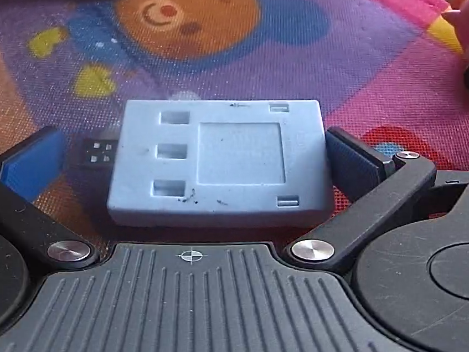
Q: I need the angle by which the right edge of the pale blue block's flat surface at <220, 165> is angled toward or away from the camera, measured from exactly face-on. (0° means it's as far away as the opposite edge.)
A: 0 degrees
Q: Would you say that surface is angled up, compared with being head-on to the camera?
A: yes
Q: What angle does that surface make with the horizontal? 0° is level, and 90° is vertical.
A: 2 degrees
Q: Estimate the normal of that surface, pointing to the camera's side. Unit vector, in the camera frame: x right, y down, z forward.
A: [0.02, -0.46, -0.89]
